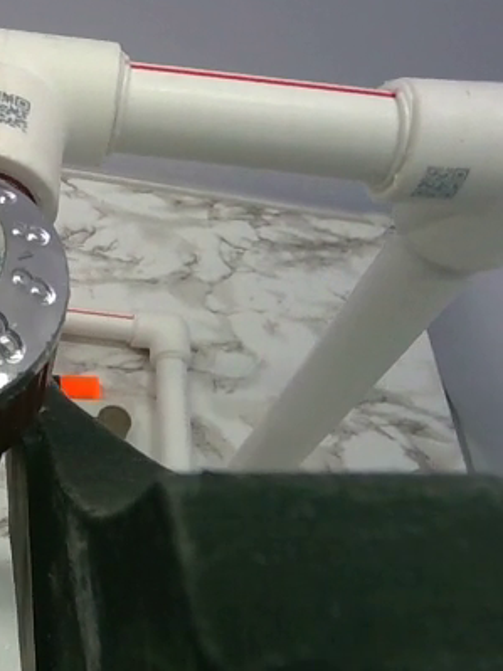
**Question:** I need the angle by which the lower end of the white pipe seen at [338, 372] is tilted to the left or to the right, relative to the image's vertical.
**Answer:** Left by 40°

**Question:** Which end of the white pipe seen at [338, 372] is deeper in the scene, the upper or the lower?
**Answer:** Lower

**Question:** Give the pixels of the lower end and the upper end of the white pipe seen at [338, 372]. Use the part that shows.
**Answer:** [248, 480] and [435, 255]

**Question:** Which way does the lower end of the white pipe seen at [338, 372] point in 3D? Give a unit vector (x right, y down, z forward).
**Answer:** [-0.32, 0.58, 0.75]

